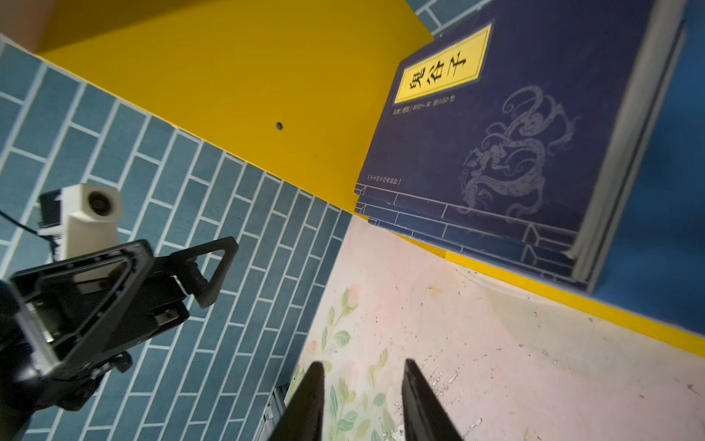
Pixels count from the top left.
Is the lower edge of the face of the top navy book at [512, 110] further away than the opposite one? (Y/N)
N

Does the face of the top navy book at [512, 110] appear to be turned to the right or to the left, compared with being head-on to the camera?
To the left.

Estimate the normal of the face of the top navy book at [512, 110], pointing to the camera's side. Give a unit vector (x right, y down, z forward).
(-0.83, -0.21, -0.51)

